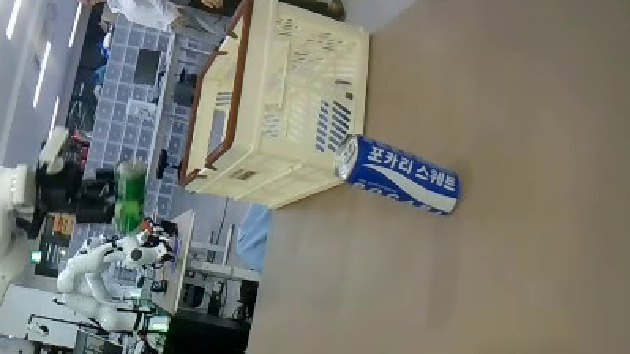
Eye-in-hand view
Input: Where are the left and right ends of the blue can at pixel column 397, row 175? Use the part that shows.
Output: column 336, row 154 and column 458, row 198
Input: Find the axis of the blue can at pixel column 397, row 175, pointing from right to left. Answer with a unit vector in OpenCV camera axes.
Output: (-0.92, -0.26, -0.30)
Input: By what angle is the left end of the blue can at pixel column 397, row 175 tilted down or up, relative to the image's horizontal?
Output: 19° up.
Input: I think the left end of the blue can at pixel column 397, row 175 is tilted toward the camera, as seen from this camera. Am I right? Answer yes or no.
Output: Yes.
